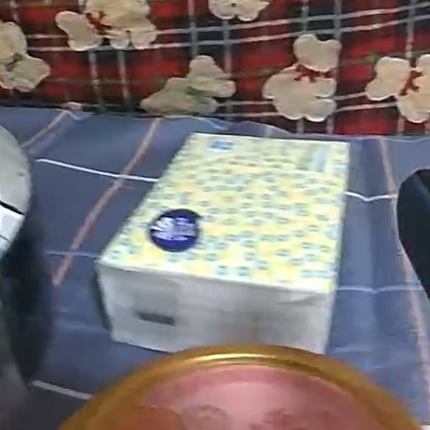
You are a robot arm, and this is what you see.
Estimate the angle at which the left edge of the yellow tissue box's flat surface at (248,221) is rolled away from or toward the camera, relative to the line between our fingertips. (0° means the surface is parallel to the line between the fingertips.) 2° away from the camera
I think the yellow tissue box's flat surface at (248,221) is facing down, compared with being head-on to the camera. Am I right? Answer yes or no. no
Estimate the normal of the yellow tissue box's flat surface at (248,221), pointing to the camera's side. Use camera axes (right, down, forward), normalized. (-0.02, -0.82, -0.57)
